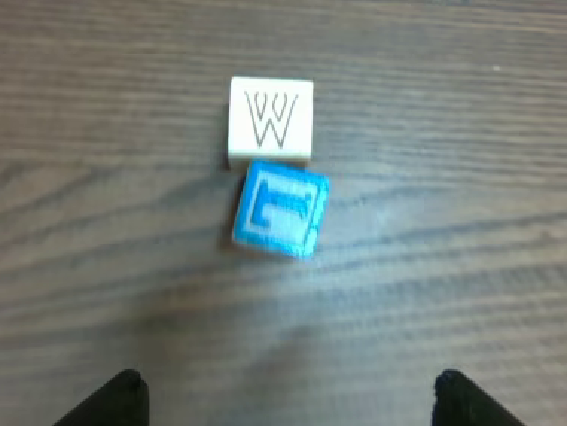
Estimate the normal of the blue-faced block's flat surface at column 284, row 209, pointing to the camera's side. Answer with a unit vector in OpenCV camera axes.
[0.02, -0.09, -1.00]
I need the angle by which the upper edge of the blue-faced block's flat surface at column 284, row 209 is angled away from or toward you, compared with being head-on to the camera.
away from me by 6 deg
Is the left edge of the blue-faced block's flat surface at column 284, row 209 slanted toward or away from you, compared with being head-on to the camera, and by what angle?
toward me by 1 deg
